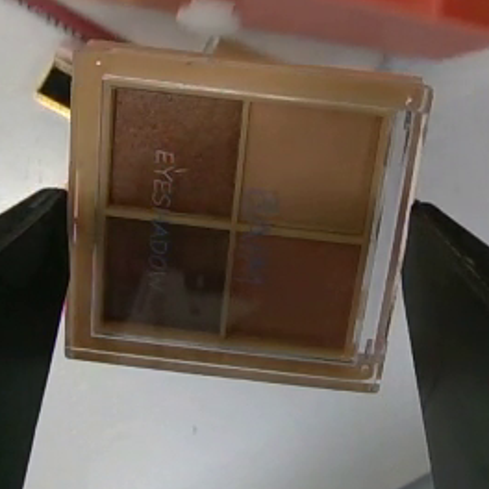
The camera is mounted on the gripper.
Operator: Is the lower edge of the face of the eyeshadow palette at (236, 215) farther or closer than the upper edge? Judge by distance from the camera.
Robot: Farther.
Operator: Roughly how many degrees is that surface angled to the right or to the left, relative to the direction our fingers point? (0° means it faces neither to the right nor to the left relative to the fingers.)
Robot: To the right by 1°.
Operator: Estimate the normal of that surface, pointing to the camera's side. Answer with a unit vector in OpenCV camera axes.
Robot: (-0.02, 0.37, -0.93)
